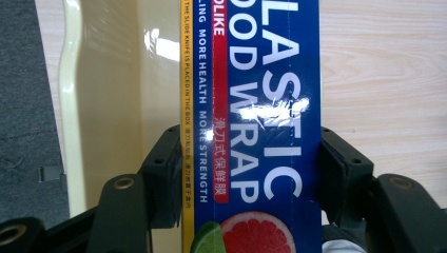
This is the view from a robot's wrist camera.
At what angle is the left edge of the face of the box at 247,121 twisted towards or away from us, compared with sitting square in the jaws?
Towards by 5 deg.

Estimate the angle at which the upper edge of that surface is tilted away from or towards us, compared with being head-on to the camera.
Away by 3 deg.

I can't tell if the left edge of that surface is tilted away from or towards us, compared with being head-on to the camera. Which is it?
Towards.

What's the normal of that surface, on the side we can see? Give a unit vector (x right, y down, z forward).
[0.08, -0.04, -1.00]

